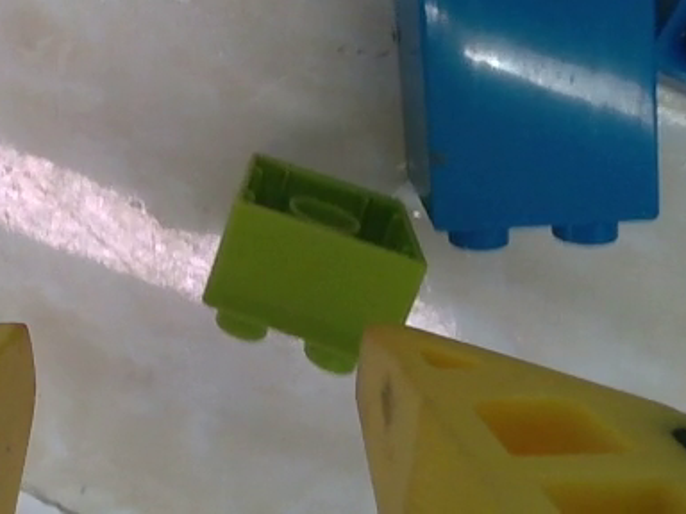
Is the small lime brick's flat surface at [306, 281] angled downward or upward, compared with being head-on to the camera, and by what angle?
Downward by 24 degrees
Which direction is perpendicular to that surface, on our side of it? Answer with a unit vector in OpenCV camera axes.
x=0.02, y=0.37, z=-0.93
